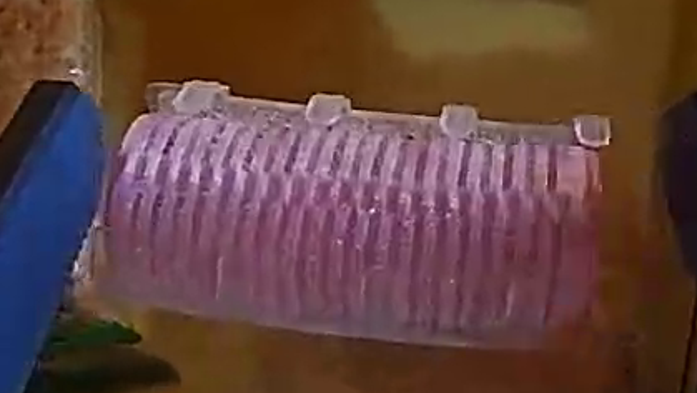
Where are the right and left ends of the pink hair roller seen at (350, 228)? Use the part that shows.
(606, 246) and (96, 193)
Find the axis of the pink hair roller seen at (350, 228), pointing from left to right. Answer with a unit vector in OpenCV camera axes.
[0.97, 0.10, -0.23]
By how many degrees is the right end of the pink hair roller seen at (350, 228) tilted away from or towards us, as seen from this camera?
14 deg towards.
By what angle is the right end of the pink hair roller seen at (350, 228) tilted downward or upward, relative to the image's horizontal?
6 deg down.
